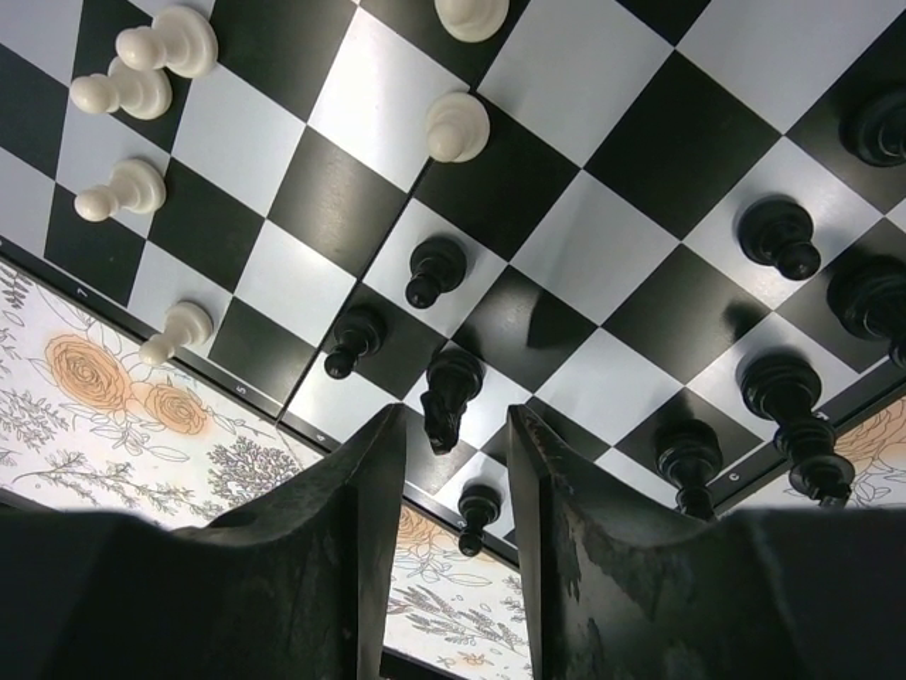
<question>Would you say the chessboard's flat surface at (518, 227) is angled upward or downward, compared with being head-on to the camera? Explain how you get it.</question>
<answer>Normal (right, down, forward): (-0.21, 0.51, -0.83)
Result: down</answer>
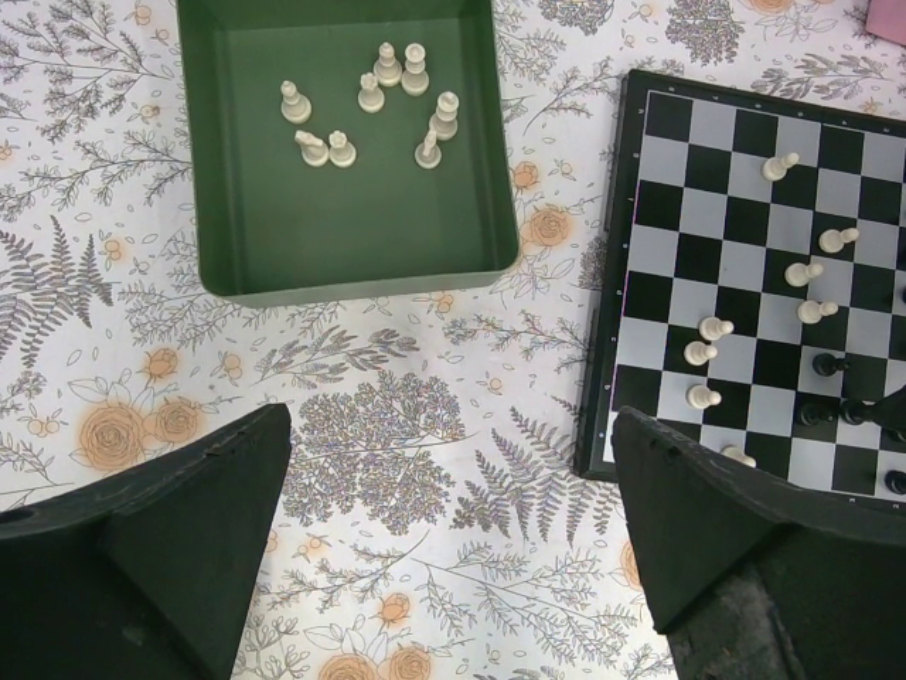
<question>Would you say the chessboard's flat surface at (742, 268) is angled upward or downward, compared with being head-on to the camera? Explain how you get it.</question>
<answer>Normal (right, down, forward): (0.07, -0.07, -1.00)
Result: up</answer>
